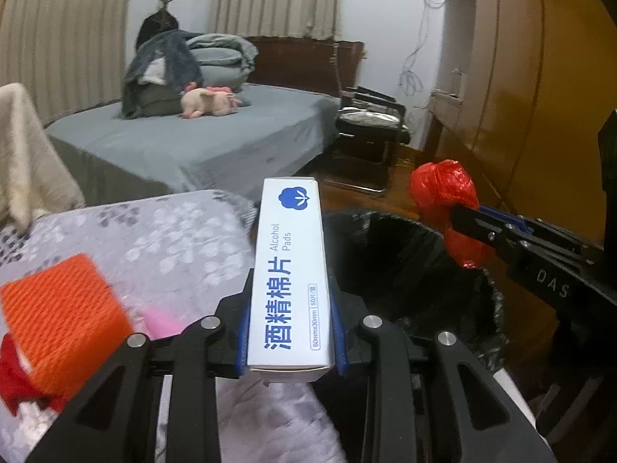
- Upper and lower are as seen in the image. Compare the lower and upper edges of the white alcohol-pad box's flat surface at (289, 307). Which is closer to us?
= lower
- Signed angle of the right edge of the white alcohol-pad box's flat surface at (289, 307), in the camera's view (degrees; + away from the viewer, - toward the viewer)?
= 2
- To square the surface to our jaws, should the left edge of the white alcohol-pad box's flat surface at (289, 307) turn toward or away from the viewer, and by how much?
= turn it away from the viewer by 1°
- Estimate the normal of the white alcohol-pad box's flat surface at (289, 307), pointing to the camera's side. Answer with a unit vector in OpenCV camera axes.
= x=0.09, y=-0.66, z=-0.75
